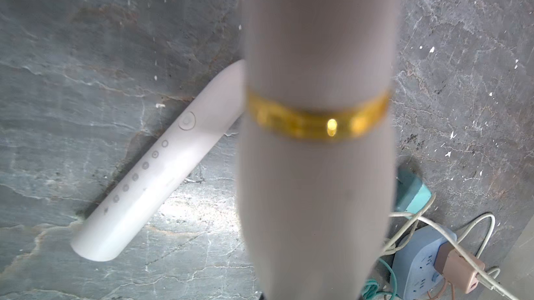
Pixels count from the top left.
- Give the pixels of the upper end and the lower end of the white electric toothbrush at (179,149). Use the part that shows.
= (249,66) and (86,258)
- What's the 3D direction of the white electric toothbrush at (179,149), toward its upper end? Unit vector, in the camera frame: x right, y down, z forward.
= (0.65, -0.76, -0.02)
